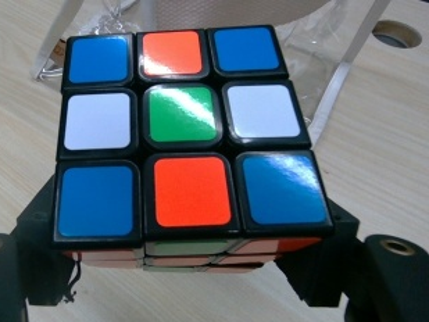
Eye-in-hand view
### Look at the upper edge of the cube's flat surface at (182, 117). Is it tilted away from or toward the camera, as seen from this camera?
away

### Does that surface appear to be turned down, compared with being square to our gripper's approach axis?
no

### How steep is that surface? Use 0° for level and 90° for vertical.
8°

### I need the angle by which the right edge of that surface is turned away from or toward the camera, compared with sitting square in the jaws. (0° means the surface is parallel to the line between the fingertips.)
2° toward

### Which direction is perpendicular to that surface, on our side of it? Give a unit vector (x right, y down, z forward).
(0.18, -0.42, -0.89)

